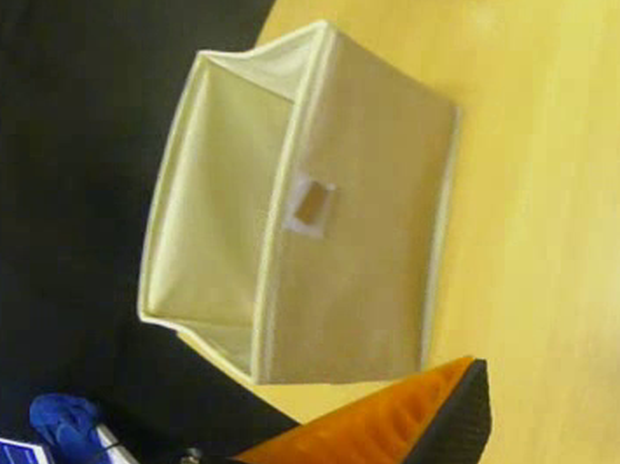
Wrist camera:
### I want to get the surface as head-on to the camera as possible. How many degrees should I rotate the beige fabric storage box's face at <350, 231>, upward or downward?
Turn it 8° upward

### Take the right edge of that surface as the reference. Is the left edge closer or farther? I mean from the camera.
Closer

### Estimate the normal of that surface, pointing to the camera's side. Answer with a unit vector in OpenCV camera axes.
(0.62, 0.10, -0.78)

